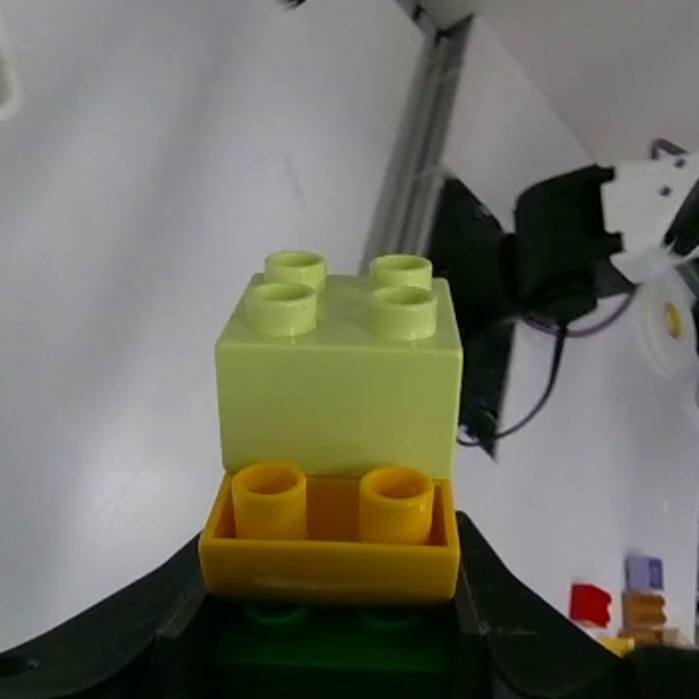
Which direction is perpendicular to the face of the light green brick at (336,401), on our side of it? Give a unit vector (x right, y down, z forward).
(-0.03, 0.35, -0.94)
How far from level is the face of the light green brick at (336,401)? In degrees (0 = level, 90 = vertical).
58 degrees
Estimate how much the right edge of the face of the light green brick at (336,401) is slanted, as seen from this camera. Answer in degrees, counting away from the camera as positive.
-3
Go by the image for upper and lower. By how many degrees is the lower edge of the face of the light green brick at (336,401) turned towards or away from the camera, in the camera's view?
away from the camera by 24 degrees
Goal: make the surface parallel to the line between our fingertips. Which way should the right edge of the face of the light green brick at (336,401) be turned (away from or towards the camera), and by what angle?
0 degrees
